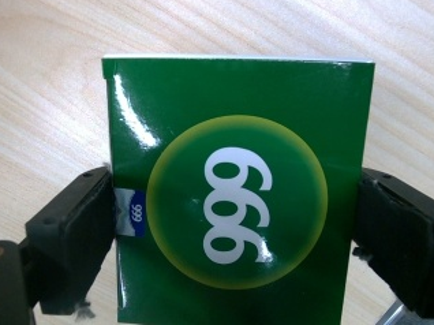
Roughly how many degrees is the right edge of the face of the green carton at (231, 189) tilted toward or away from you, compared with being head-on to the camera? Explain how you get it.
Normal (right, down, forward): (0.01, 0.20, -0.98)
Result: away by 3 degrees
